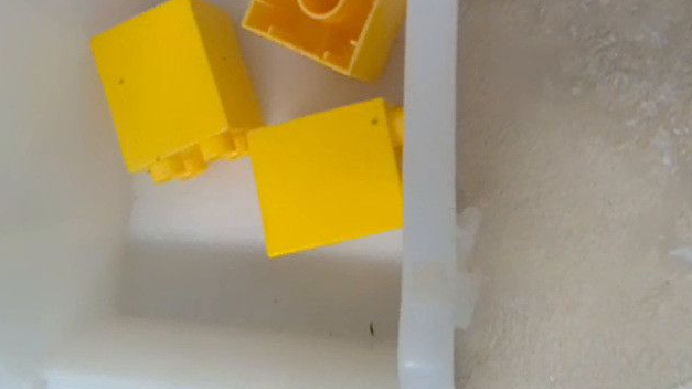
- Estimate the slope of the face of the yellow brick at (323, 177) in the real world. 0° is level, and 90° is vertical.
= 1 degree
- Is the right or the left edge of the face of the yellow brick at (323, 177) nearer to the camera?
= right
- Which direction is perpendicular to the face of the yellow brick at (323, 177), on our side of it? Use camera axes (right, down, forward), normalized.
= (-0.23, 0.07, -0.97)
